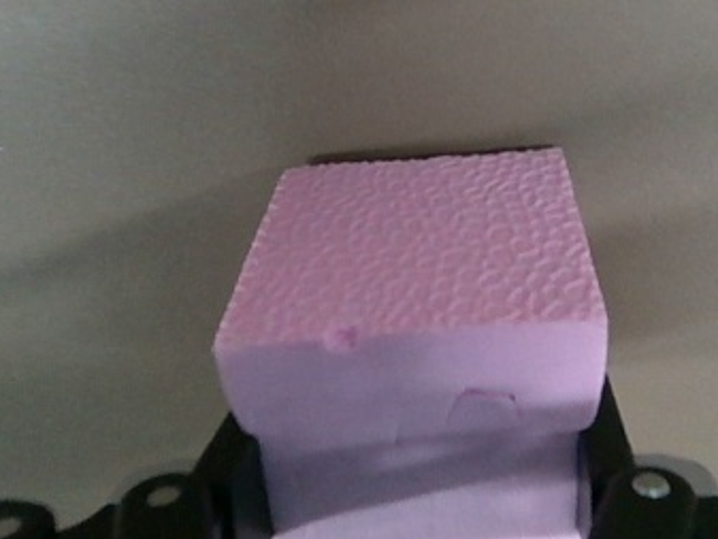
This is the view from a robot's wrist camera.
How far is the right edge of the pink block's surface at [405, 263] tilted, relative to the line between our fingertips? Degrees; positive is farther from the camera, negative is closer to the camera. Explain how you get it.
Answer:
Normal (right, down, forward): x=-0.11, y=-0.83, z=-0.55
Line between the fingertips: x=0.99, y=0.00, z=-0.14
Result: -2
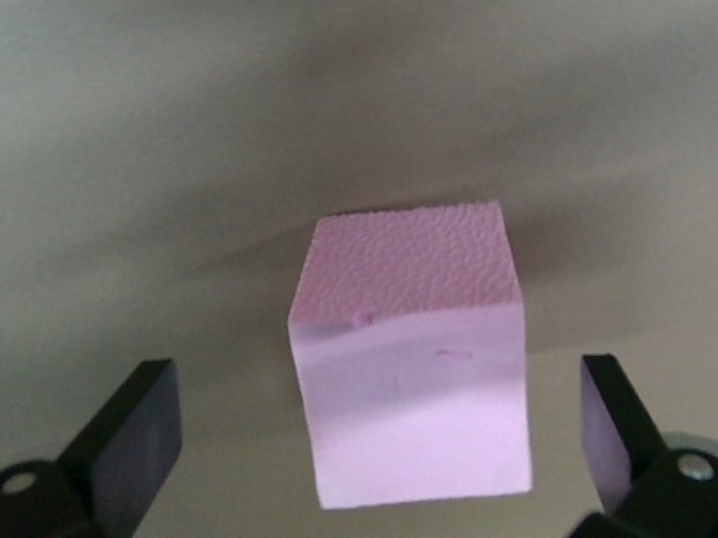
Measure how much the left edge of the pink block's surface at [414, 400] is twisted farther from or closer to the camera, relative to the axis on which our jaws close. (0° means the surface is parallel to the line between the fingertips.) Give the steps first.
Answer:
Normal (right, down, forward): x=-0.07, y=0.54, z=-0.84
Line between the fingertips: x=1.00, y=0.00, z=-0.09
Result: 0 degrees
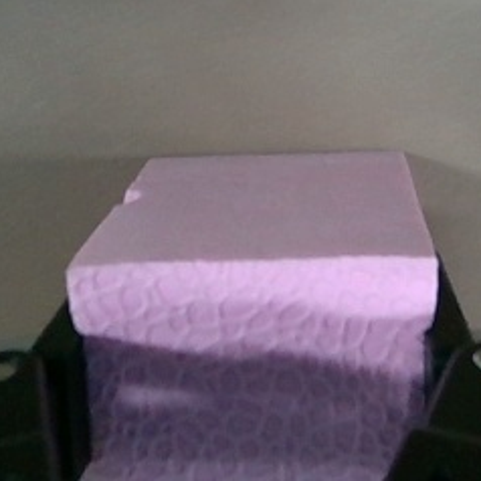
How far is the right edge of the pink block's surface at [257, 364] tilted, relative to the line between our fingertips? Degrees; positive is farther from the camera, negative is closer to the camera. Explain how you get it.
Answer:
Normal (right, down, forward): x=-0.10, y=0.38, z=-0.92
Line between the fingertips: x=1.00, y=0.00, z=-0.09
Result: -1
